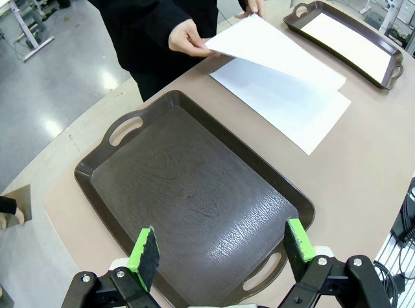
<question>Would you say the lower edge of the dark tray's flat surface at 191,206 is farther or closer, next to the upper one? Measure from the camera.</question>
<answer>Closer.</answer>
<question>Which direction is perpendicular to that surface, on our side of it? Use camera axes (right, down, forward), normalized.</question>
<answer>x=-0.05, y=-0.44, z=-0.90</answer>
